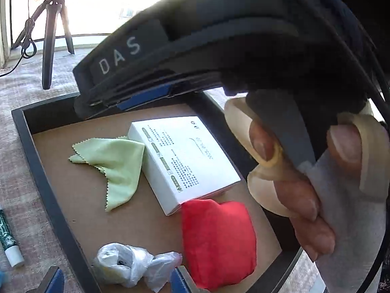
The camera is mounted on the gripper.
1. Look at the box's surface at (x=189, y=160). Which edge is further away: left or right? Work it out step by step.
Normal (right, down, forward): [0.49, -0.61, -0.62]
Result: The right edge.
